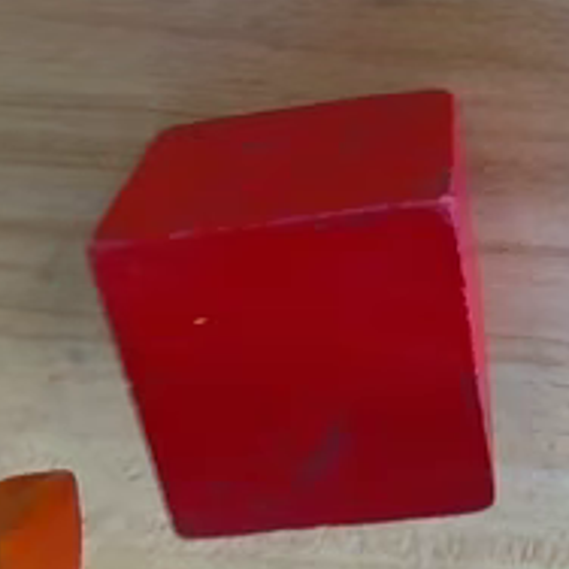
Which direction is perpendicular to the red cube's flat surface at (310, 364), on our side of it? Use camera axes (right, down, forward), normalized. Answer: (-0.13, 0.44, -0.89)
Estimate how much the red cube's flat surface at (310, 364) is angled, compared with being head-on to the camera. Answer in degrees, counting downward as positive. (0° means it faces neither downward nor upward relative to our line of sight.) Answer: 30
